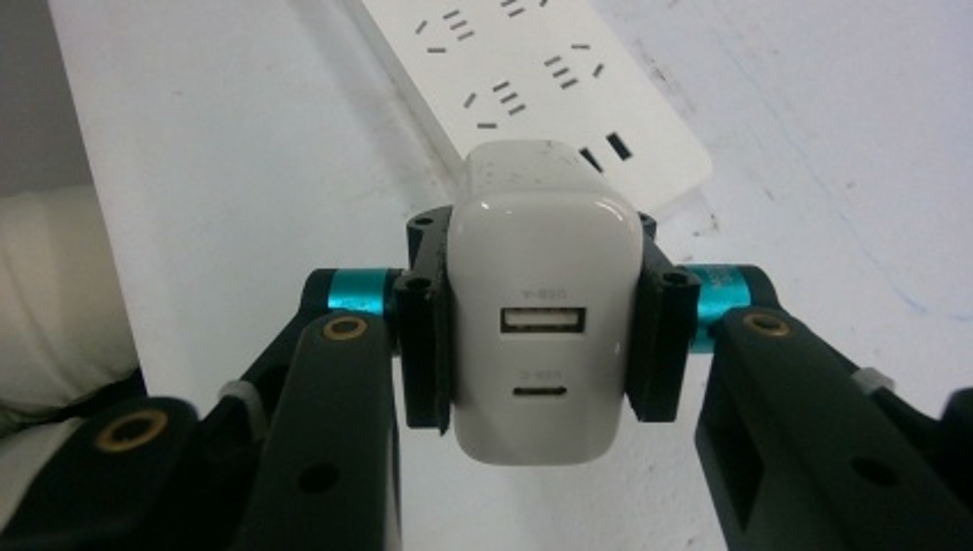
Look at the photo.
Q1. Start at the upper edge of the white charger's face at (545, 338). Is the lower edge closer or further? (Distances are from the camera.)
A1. further

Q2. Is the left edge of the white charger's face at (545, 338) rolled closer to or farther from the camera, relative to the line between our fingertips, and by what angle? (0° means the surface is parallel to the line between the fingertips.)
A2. 0 degrees

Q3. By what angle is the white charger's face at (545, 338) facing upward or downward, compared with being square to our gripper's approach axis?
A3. down by 3 degrees

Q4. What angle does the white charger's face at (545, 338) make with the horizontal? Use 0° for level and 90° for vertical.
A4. 38 degrees

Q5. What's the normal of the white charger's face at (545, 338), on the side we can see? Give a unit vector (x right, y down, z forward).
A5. x=0.01, y=0.37, z=-0.93

